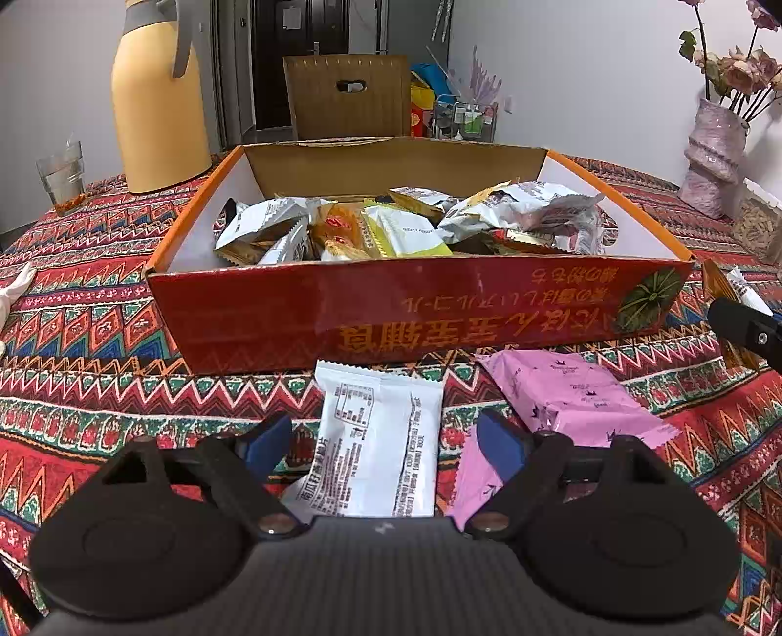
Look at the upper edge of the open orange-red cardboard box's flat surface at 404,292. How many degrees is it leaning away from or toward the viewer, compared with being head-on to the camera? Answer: 41° toward
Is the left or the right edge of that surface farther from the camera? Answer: right
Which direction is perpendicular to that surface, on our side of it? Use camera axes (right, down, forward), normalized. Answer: (0.14, 0.69, -0.71)
